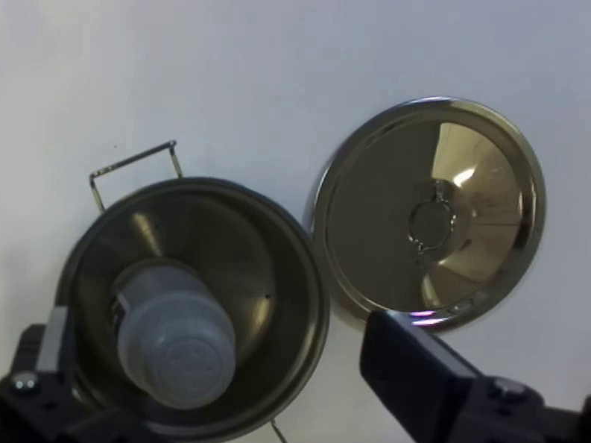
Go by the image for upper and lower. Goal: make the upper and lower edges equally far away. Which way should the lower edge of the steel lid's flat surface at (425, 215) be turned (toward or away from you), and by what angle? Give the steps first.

Normal (right, down, forward): (0.33, 0.10, -0.94)
Result: turn it 7° toward me

